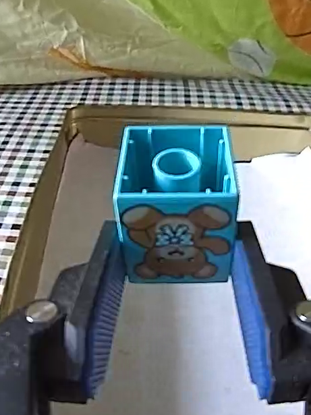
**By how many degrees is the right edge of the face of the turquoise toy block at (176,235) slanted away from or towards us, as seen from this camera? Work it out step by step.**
Normal (right, down, forward): x=-0.05, y=0.67, z=-0.74
Result: 1° towards

